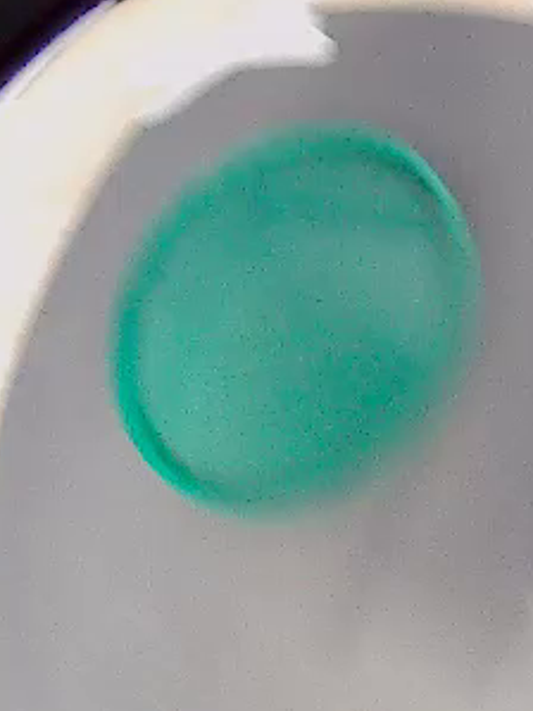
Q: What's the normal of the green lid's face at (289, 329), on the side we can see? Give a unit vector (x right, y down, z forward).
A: x=-0.41, y=-0.22, z=-0.88
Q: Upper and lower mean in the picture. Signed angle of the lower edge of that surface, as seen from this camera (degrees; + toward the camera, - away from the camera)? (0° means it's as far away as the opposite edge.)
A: 16
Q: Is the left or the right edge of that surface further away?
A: The left edge
